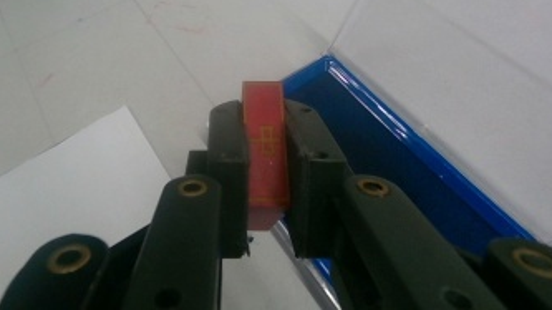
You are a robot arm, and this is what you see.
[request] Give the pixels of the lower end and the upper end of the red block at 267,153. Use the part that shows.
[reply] 270,229 and 264,81
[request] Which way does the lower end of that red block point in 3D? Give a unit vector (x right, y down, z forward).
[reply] x=0.04, y=0.92, z=-0.38
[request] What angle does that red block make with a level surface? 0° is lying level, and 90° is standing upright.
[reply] 3 deg
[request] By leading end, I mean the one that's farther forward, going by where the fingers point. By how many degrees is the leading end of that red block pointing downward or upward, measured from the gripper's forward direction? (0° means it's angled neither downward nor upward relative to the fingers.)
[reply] Up by 43 deg
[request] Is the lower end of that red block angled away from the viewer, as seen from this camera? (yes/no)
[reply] No
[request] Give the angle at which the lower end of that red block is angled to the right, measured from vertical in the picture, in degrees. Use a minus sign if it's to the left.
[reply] 2
